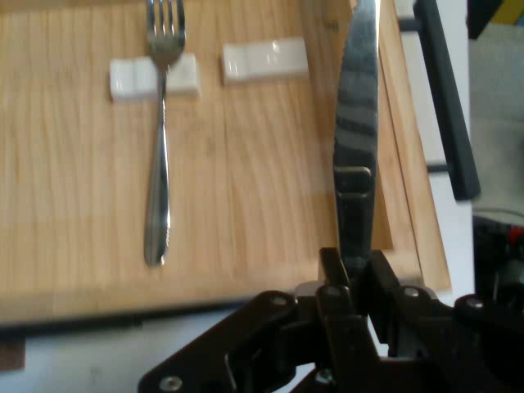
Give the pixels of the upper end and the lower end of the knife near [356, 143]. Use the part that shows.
[359, 0] and [354, 276]
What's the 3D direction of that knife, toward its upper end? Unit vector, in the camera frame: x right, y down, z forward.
x=-0.02, y=-0.98, z=-0.21
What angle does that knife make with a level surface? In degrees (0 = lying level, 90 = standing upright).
26 degrees
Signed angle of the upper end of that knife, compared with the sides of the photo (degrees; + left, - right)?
-1
